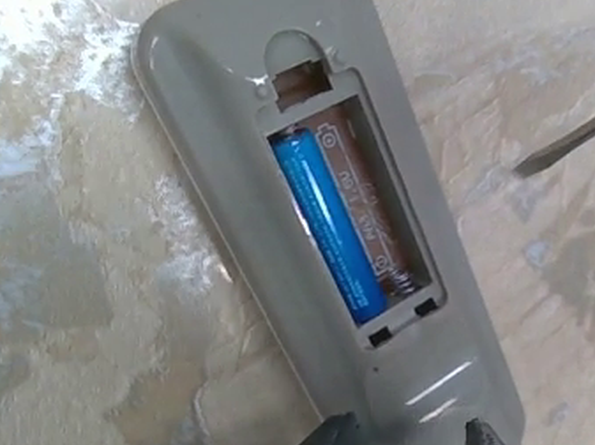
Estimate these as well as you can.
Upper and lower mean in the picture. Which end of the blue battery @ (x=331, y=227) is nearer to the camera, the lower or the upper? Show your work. Ends: upper (x=289, y=131); lower (x=372, y=319)
Axis, lower to upper (right, down, forward): [-0.40, -0.88, -0.25]
Result: Upper.
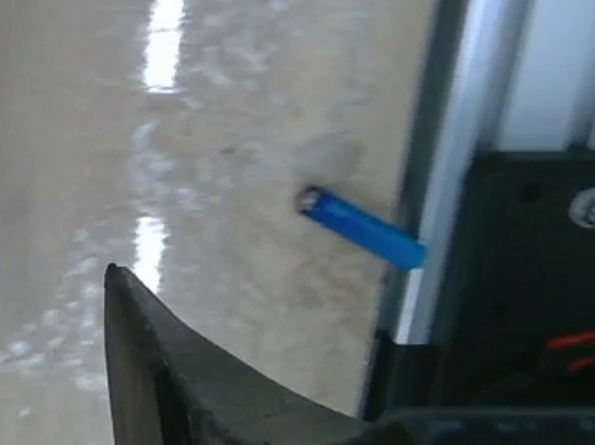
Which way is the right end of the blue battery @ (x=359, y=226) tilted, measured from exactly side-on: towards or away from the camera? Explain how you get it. Ends: right (x=423, y=261); left (x=299, y=194)
Axis, left to right (right, down, forward): [0.77, 0.43, 0.47]
Result: Away.
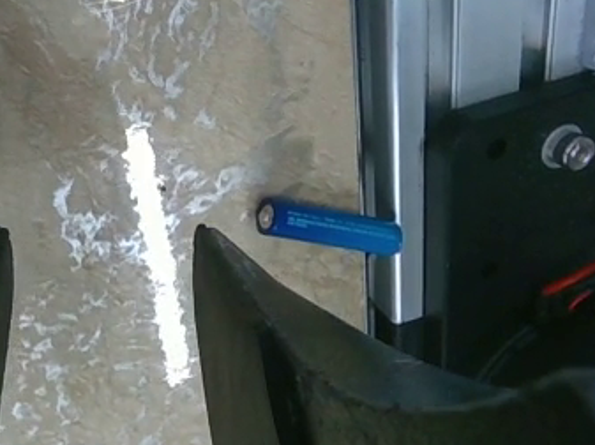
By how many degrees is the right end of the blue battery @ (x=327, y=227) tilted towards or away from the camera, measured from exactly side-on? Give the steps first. Ends: right (x=402, y=241); left (x=256, y=213)
Axis, left to right (right, down, forward): [0.83, 0.16, 0.54]
Result: Away by 36 deg.
